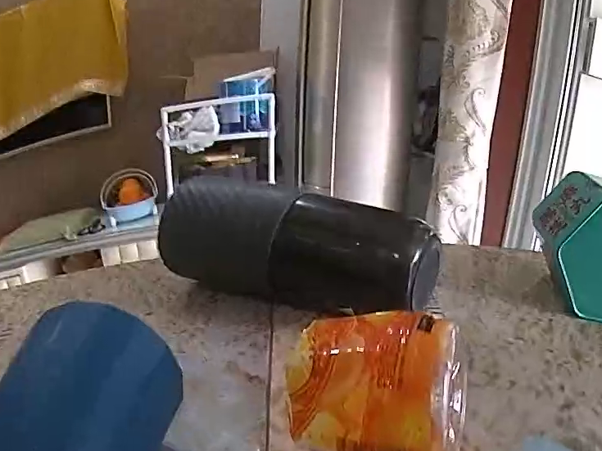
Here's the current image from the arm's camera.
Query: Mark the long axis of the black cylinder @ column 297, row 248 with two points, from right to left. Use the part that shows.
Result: column 437, row 281 and column 157, row 226
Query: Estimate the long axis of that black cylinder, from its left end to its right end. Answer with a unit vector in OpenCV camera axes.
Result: x=0.89, y=0.18, z=-0.42
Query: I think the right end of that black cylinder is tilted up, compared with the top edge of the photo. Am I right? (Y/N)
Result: N
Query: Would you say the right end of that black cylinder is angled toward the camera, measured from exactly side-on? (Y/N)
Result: Y
